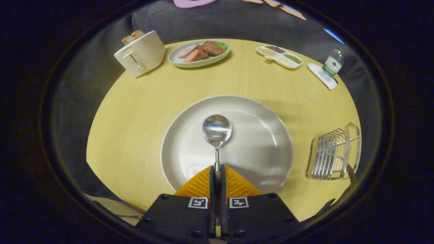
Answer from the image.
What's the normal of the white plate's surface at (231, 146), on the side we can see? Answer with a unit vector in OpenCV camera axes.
x=-0.08, y=-0.37, z=-0.92

